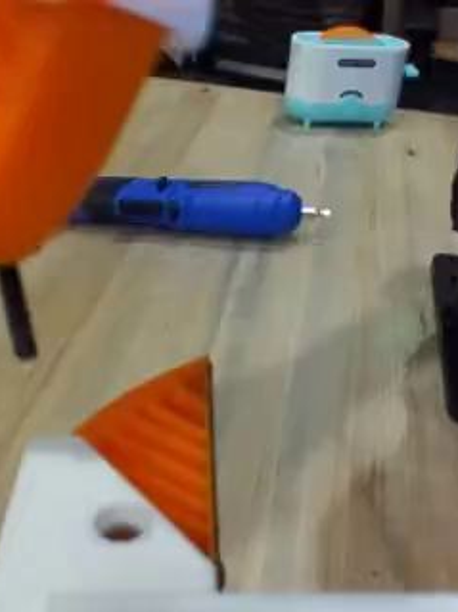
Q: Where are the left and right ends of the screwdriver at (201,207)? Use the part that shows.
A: (72,199) and (330,215)
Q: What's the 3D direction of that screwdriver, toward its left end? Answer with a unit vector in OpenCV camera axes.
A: (-1.00, -0.07, 0.02)
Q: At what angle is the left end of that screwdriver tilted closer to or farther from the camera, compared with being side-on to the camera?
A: 4° farther.
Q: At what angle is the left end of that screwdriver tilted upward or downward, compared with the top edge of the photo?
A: 4° up.
